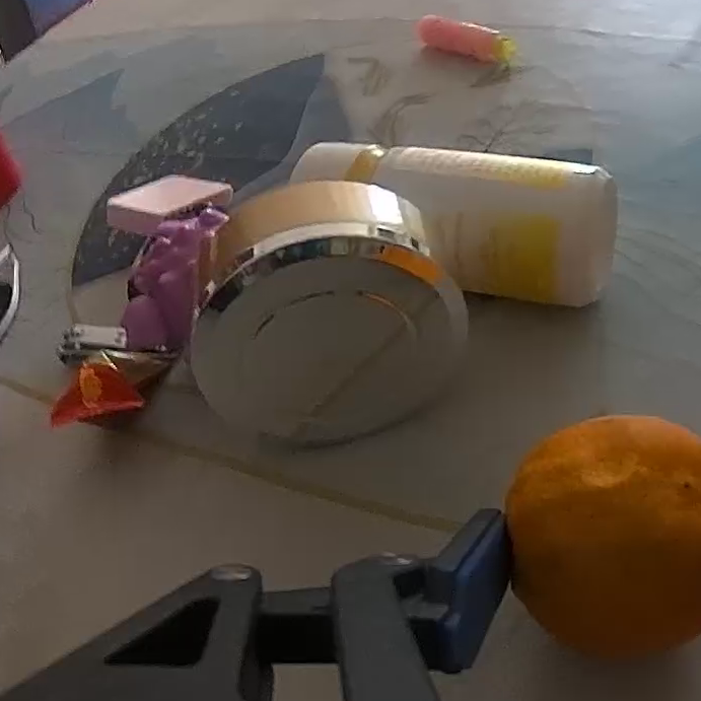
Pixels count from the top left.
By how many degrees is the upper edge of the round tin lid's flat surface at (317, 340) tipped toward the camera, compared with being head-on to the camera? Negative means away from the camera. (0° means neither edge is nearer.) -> 38
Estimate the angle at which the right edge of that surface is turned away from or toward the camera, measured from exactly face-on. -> away from the camera by 2 degrees
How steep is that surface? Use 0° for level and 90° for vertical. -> 82 degrees
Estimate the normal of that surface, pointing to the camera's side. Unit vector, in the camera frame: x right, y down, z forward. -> [0.07, 0.62, -0.78]
